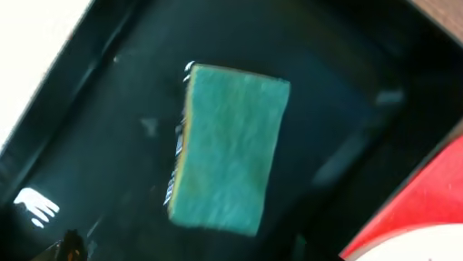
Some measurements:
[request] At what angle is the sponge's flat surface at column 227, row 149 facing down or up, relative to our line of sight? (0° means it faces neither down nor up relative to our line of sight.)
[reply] down by 12°
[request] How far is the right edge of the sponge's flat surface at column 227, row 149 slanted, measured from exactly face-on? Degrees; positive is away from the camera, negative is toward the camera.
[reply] 4
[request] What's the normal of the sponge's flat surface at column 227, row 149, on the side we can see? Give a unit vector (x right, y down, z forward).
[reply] x=0.08, y=0.14, z=-0.99
